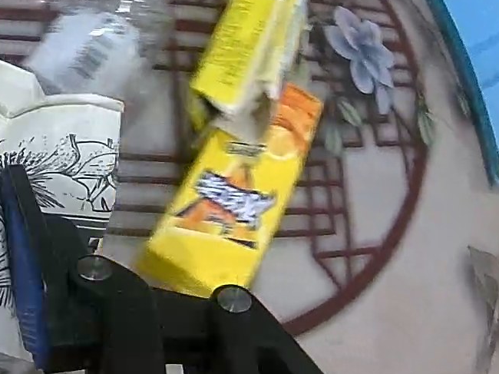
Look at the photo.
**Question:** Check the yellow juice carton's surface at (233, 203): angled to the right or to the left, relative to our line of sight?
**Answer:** to the right

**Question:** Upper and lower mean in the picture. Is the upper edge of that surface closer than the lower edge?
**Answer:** no

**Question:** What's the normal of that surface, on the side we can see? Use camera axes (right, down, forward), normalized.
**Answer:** [0.40, -0.35, -0.85]

